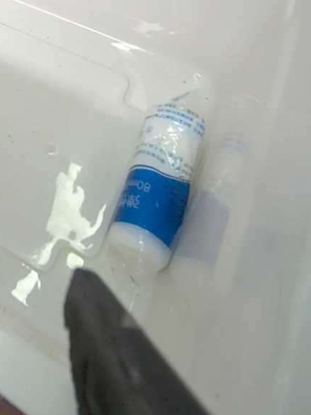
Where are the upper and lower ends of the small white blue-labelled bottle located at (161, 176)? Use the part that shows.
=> (189, 84) and (131, 271)
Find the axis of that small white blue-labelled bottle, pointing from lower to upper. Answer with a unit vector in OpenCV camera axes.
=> x=0.34, y=-0.89, z=0.30
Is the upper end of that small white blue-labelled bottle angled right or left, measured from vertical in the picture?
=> Right
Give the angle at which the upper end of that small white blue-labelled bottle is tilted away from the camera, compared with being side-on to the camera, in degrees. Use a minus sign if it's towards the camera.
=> 21
